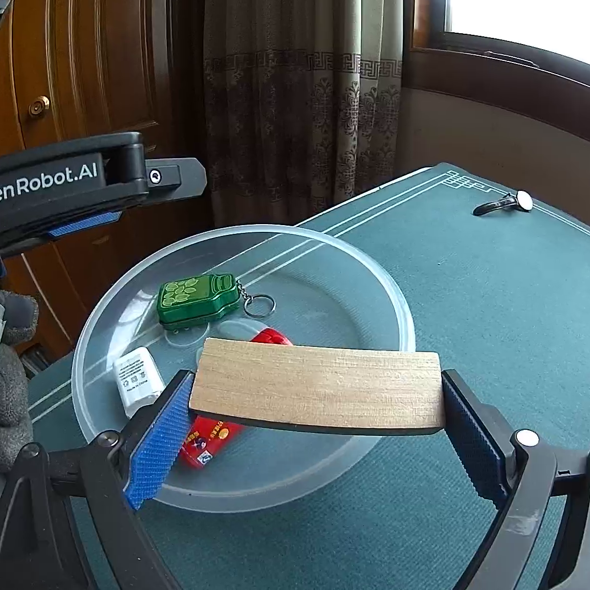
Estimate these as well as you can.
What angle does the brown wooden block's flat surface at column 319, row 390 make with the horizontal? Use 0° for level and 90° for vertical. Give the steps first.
Normal (right, down, forward): x=-0.05, y=-0.63, z=-0.78
Up: x=-0.07, y=-0.74, z=-0.67
Result: 9°

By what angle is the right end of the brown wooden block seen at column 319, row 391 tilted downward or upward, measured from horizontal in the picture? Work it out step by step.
Ends: right column 445, row 395; left column 193, row 374
Result: 5° downward

